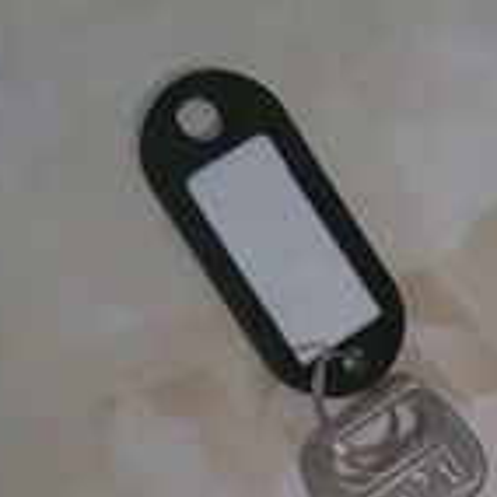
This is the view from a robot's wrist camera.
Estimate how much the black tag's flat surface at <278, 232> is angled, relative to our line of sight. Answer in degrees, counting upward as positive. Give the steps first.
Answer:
Normal (right, down, forward): x=0.21, y=-0.25, z=-0.95
Result: 16
